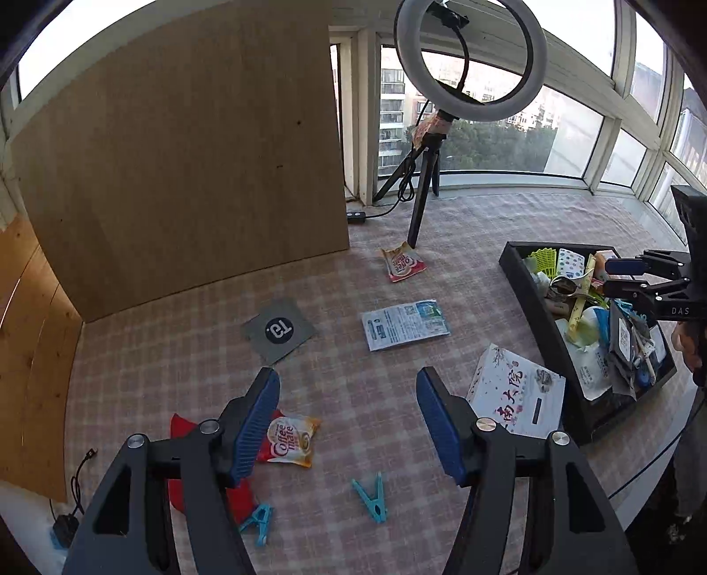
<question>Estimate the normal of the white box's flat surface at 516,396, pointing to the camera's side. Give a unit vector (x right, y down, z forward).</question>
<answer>(-0.02, -0.65, -0.76)</answer>
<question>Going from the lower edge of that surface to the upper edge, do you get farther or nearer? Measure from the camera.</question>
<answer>Farther</answer>
